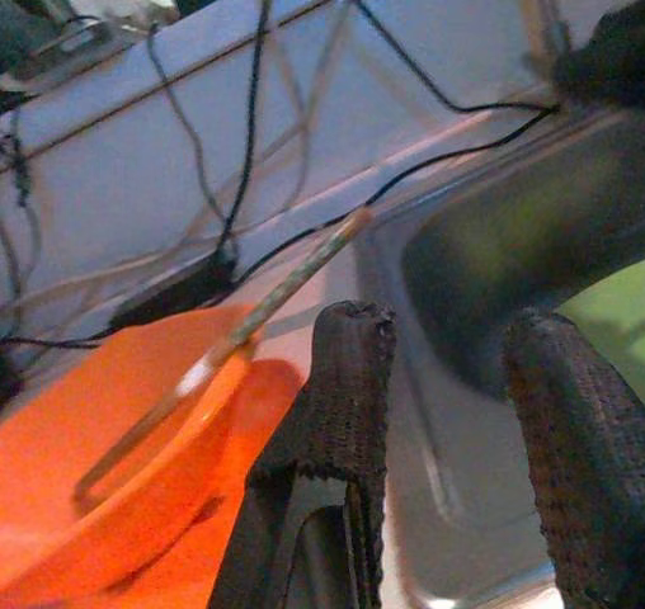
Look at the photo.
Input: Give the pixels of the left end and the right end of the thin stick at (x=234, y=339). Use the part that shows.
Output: (x=71, y=498) and (x=368, y=210)
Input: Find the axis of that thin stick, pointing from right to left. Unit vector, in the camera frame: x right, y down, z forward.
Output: (-0.65, 0.60, 0.47)
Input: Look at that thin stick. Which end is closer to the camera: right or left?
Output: Right.
